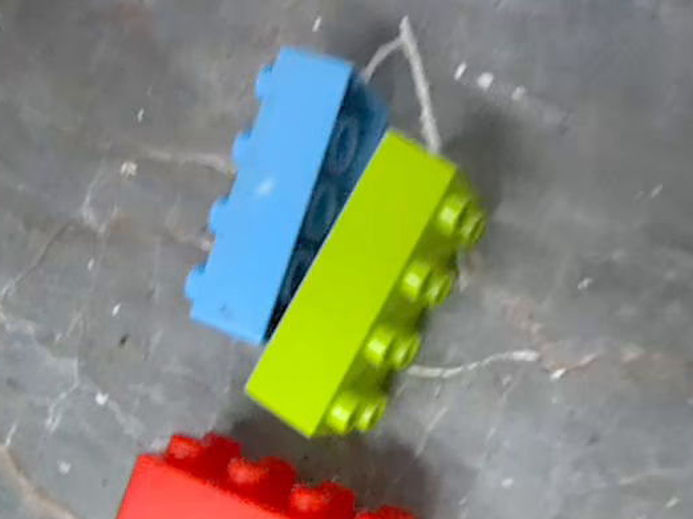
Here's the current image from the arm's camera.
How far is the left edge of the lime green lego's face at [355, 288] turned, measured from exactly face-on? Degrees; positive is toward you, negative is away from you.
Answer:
-20
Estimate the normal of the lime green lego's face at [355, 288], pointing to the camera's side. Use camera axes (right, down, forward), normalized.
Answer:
x=-0.34, y=-0.14, z=-0.93
